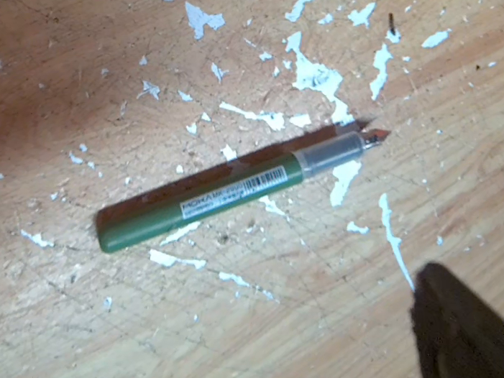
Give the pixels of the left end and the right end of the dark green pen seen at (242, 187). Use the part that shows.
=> (99, 241) and (387, 131)
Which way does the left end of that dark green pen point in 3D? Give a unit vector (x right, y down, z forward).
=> x=-0.89, y=0.33, z=-0.32
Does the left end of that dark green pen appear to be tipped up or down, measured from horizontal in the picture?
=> Down.
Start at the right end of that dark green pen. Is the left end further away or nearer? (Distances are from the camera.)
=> Nearer.
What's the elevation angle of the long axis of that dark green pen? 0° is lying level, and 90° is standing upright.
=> 0 degrees.
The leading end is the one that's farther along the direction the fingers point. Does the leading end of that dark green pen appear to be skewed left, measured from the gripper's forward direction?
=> No.
